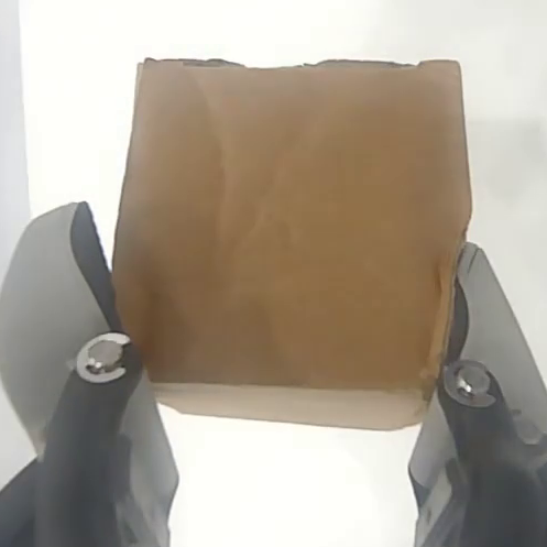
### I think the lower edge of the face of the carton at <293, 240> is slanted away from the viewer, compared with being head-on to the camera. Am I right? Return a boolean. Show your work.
Normal (right, down, forward): x=-0.08, y=-0.15, z=-0.99
Result: False

